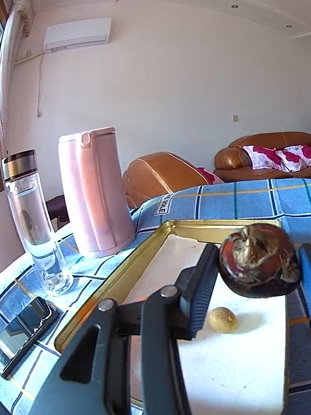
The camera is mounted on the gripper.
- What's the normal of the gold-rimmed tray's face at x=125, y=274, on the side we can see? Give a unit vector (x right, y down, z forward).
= x=0.85, y=0.01, z=-0.52
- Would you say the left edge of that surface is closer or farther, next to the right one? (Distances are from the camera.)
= closer
